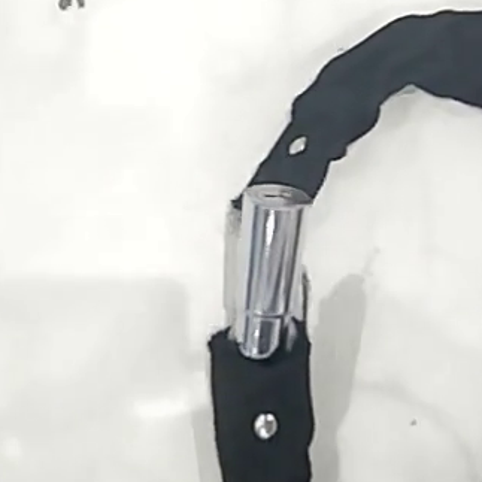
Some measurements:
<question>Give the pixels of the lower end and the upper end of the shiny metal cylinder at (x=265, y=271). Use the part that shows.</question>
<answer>(x=258, y=359) and (x=271, y=184)</answer>
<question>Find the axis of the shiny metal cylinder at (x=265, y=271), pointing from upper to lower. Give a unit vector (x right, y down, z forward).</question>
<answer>(-0.07, 0.99, 0.12)</answer>
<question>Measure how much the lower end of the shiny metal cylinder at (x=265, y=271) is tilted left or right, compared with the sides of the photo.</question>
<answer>Left by 4°.</answer>
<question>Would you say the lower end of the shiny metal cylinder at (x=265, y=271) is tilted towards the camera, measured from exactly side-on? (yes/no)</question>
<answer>No.</answer>
